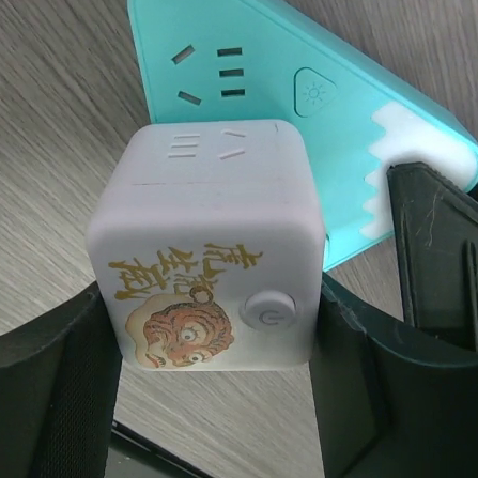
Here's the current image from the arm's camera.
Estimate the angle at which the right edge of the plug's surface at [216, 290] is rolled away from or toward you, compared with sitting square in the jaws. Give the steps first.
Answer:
Normal (right, down, forward): (0.01, 0.59, -0.81)
Line between the fingertips: (1.00, 0.00, 0.04)
Result: 1° toward.
